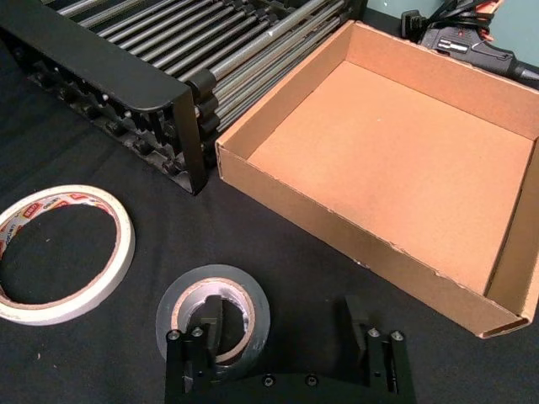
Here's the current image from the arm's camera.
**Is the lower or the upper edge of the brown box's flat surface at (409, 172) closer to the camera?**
Lower.

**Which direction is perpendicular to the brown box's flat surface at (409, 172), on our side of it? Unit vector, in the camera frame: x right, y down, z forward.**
x=0.03, y=-0.55, z=-0.83

